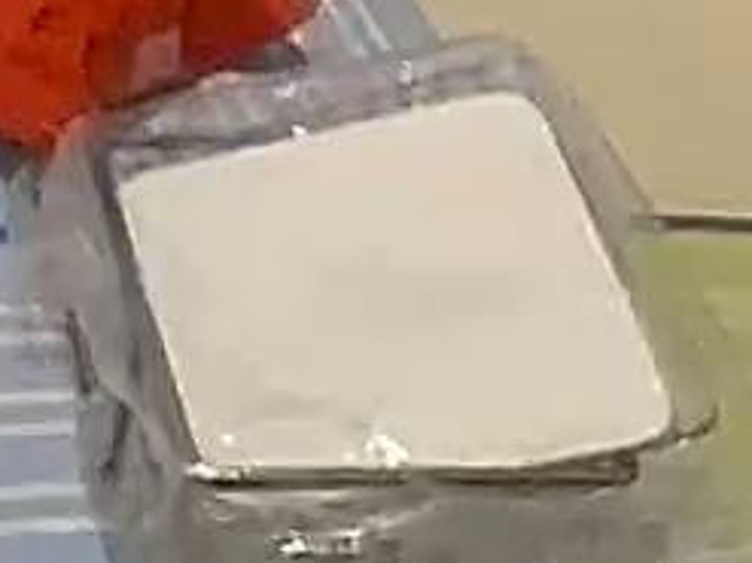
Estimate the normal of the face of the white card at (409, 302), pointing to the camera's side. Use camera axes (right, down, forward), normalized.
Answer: [0.10, -0.69, -0.72]
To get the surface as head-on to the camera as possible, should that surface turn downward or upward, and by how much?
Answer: Turn it 43 degrees down.
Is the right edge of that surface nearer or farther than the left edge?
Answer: Farther.
